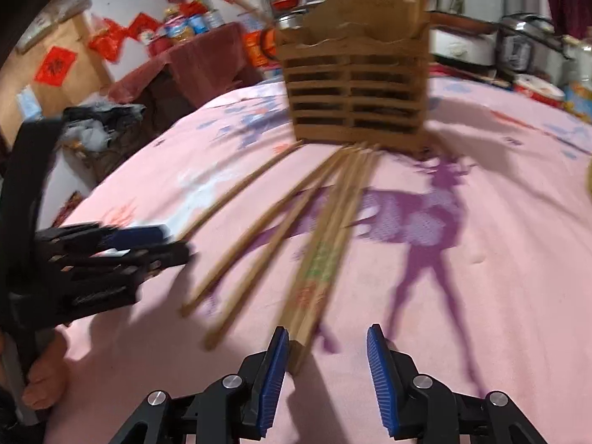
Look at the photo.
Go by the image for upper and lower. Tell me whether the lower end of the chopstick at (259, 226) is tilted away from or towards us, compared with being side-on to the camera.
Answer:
Towards us
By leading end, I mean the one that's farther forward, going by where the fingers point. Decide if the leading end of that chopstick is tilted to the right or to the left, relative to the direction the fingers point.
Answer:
To the right
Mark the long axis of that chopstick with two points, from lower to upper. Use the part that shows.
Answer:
(182, 315) and (345, 146)
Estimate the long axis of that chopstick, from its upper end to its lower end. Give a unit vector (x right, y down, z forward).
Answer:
x=-0.59, y=0.64, z=-0.50
